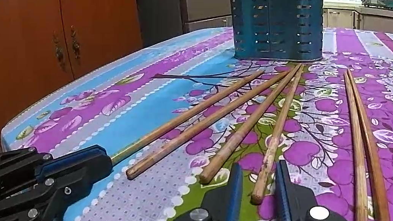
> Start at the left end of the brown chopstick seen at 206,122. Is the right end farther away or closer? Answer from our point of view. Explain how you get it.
Ends: right 288,70; left 126,176
Axis, left to right (right, down, forward): [0.73, -0.42, 0.55]
Result: farther away
